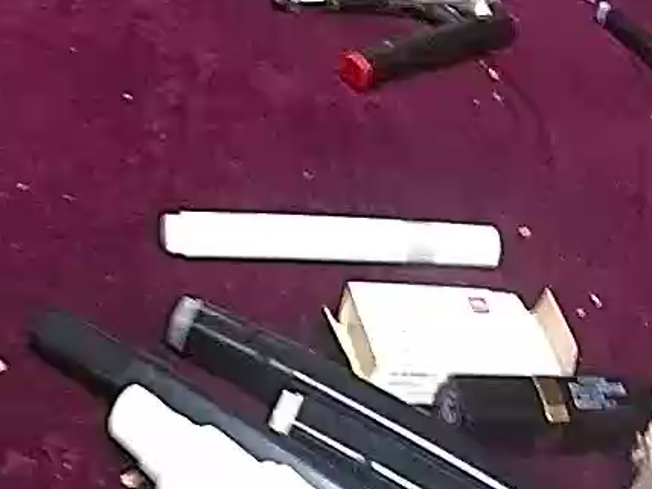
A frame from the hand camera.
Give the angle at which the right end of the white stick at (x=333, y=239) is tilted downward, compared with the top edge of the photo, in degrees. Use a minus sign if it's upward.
2
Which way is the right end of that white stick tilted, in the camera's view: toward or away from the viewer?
away
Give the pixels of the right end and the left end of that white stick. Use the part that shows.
(x=502, y=248) and (x=160, y=234)
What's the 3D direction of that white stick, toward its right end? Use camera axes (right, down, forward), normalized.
x=0.92, y=0.02, z=0.39
